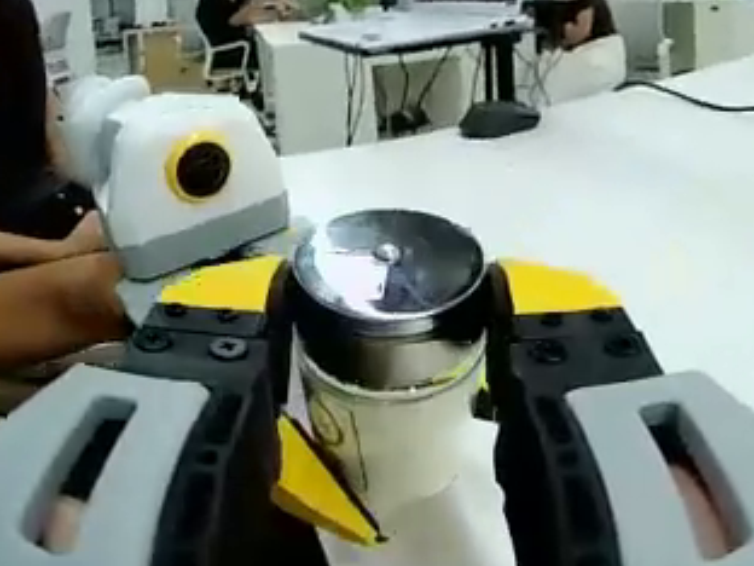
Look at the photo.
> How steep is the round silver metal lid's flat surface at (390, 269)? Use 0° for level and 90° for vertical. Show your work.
Normal (right, down, forward): [-0.01, -0.71, -0.71]
Up: [-0.08, -0.84, -0.53]
Result: 13 degrees
